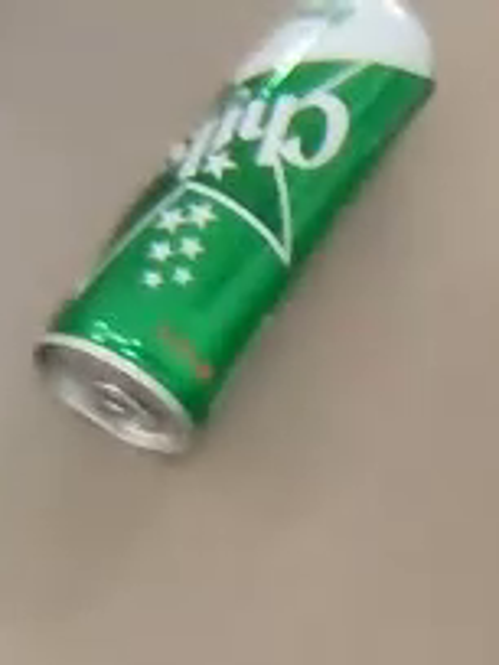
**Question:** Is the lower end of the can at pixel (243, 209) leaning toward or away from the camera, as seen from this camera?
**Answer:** toward the camera

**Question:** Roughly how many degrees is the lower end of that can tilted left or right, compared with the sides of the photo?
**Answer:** left by 35°

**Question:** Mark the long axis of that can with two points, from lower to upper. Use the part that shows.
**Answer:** (104, 428) and (403, 5)

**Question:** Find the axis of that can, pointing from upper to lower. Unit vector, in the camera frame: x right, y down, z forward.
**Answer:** (-0.49, 0.80, -0.35)

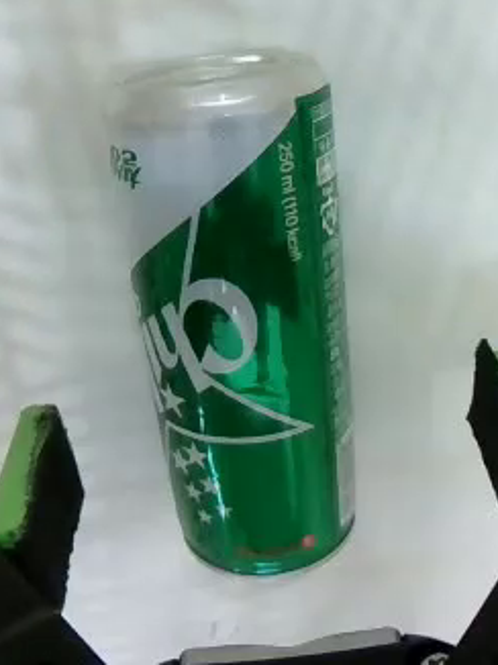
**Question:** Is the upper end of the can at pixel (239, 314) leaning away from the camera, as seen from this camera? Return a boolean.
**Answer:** false

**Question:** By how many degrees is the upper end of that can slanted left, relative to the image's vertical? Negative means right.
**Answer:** 6

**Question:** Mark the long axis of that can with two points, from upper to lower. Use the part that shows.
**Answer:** (211, 54) and (267, 574)

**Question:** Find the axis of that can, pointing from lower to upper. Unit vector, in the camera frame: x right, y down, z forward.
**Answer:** (-0.09, -0.88, -0.47)

